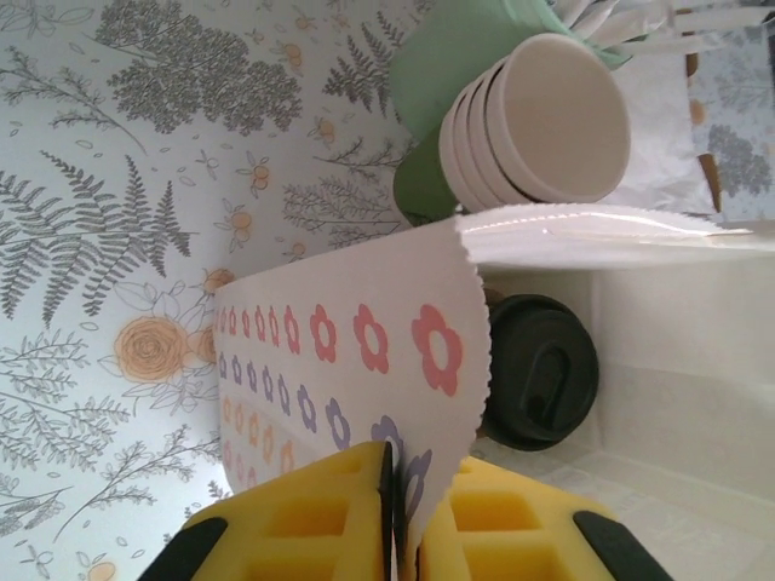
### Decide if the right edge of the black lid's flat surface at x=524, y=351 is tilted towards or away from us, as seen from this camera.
away

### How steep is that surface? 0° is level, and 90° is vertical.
7°

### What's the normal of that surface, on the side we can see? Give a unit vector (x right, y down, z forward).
x=0.30, y=-0.07, z=-0.95

